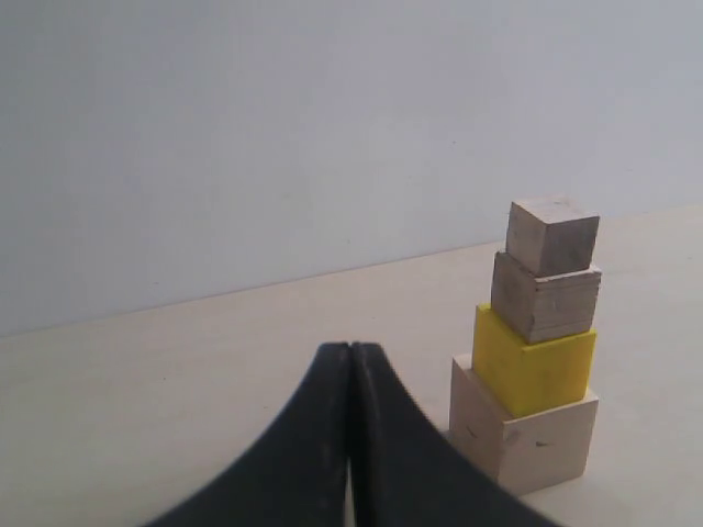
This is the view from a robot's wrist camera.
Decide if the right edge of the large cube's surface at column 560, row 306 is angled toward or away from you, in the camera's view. Away.
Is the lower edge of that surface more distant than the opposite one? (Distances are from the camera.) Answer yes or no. Yes.
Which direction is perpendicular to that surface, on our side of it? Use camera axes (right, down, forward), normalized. (0.29, 0.45, -0.84)
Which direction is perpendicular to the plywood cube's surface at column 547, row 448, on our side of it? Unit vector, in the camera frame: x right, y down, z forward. (0.30, 0.43, -0.85)
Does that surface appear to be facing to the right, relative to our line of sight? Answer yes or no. Yes.
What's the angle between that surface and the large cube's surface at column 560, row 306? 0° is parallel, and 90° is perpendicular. 1 degree.
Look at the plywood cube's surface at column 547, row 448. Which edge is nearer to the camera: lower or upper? Upper.
